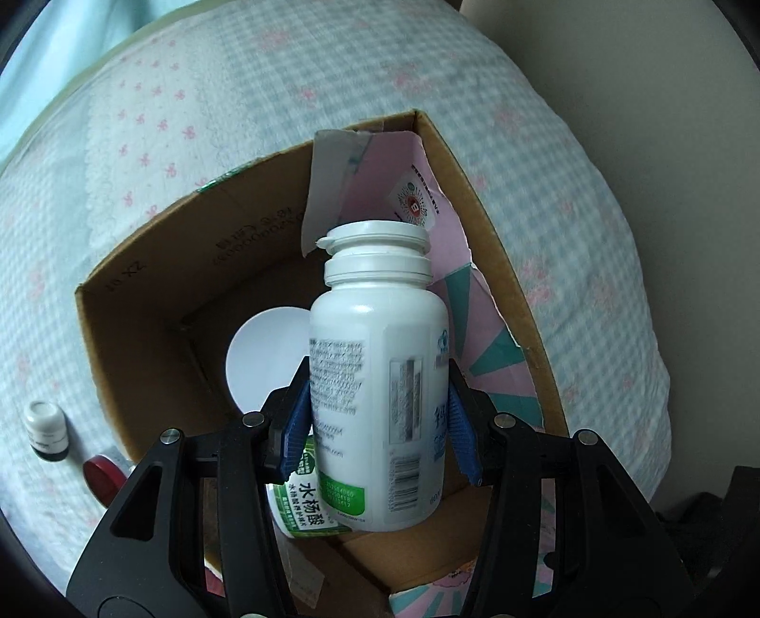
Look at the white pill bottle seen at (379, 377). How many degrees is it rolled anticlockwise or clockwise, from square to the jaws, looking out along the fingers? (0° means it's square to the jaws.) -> anticlockwise by 3°
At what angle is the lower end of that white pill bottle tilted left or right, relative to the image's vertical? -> right by 3°
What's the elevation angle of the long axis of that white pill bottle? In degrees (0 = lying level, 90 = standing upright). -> 2°
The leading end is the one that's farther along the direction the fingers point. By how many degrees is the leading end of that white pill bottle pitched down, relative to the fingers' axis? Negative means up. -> -68
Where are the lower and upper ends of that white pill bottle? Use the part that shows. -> (386, 531) and (372, 220)
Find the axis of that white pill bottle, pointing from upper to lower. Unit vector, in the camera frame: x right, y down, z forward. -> [0.05, 1.00, -0.08]
